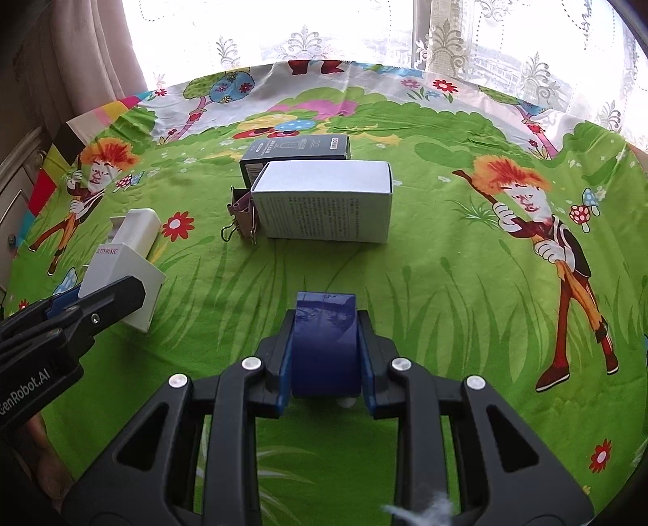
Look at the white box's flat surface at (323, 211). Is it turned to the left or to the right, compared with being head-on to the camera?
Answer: To the left.
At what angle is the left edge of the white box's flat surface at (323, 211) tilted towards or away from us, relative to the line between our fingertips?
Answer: 8 deg away from us.
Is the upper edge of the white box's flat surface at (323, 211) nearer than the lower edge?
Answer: Yes.
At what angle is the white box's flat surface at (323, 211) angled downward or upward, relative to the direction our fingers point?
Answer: 34 deg downward.
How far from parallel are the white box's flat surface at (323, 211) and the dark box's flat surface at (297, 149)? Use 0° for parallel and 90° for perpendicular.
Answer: 86 deg.
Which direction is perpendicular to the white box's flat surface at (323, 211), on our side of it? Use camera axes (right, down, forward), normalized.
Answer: x=-0.15, y=0.78, z=-0.61
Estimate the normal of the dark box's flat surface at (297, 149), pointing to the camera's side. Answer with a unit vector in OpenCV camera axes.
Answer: x=-0.09, y=-0.57, z=-0.82
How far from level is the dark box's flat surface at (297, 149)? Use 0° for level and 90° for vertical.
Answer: 1 deg.
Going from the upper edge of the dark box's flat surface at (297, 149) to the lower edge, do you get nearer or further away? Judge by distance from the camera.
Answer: Nearer.
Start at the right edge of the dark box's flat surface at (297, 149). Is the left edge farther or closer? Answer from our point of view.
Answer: Farther.
